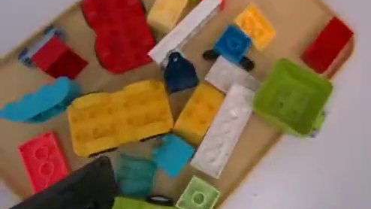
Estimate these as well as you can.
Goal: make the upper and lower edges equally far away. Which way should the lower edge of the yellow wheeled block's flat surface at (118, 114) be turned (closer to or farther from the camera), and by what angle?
turn it 3° farther from the camera

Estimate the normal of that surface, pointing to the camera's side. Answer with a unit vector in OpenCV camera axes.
(-0.01, -0.07, -1.00)

